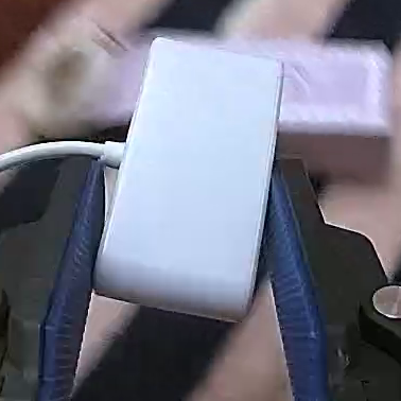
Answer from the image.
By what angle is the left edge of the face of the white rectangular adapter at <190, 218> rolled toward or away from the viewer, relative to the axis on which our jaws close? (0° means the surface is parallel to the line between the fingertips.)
0 degrees

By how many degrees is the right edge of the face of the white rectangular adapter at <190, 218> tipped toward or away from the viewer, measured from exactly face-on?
2 degrees away from the viewer

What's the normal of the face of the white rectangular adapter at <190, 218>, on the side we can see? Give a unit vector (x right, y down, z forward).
[0.05, -0.02, -1.00]

